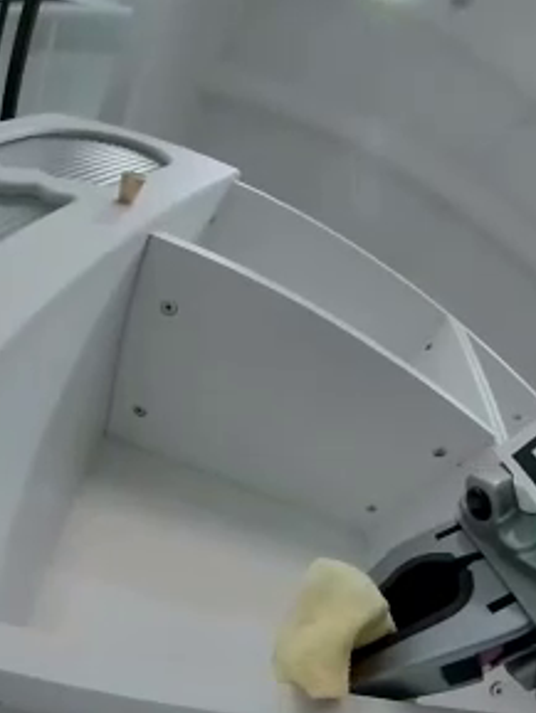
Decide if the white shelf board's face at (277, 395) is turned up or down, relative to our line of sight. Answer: down
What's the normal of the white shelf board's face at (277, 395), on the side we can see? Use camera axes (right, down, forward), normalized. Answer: x=-0.13, y=0.49, z=-0.86
